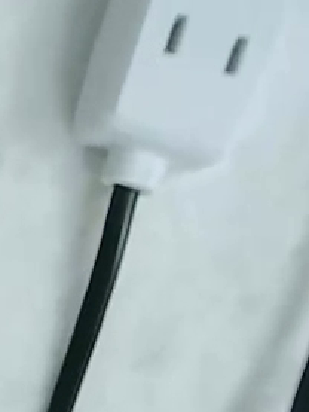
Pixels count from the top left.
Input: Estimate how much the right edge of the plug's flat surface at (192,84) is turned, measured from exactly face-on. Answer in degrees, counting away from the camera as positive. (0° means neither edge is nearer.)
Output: 32
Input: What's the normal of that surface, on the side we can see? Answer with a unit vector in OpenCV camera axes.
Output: (0.49, 0.01, -0.87)
